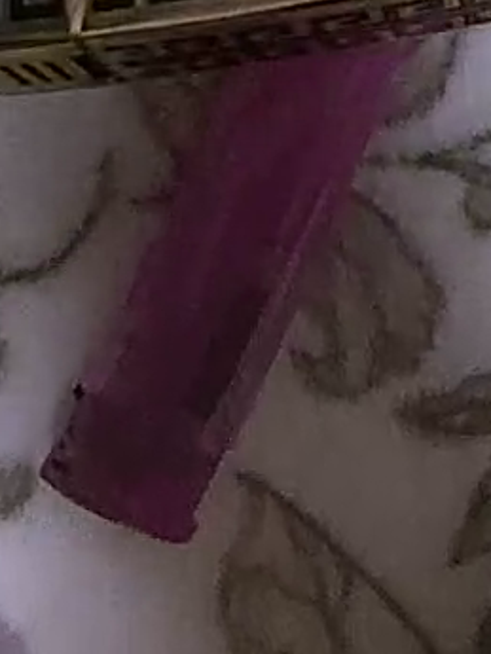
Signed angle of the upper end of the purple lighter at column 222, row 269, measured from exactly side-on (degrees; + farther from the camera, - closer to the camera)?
-4

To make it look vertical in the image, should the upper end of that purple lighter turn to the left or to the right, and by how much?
Turn it 25° to the left

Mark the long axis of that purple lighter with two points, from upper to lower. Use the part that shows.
column 336, row 12 and column 102, row 516

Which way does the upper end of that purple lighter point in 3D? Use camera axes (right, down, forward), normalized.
x=0.39, y=-0.91, z=-0.11

